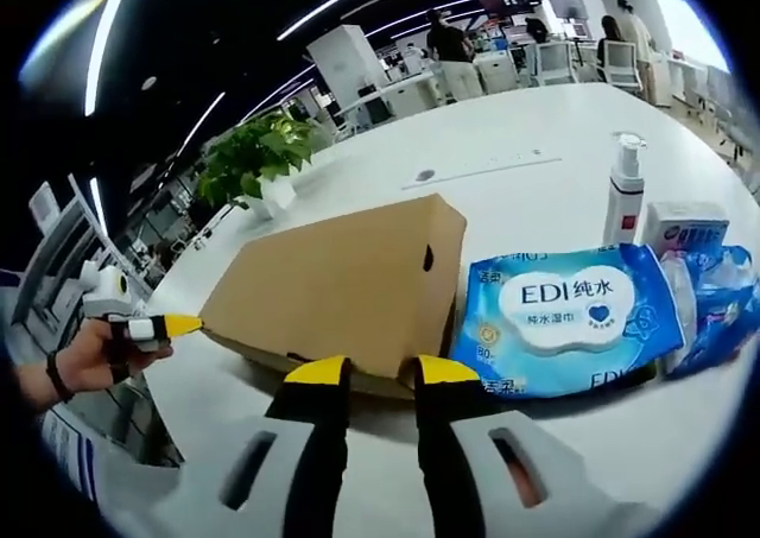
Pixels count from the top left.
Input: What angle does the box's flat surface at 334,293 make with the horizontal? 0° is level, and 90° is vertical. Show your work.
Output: Normal (right, down, forward): [-0.44, -0.58, -0.68]
Up: [-0.43, -0.65, -0.63]
Result: 5 deg
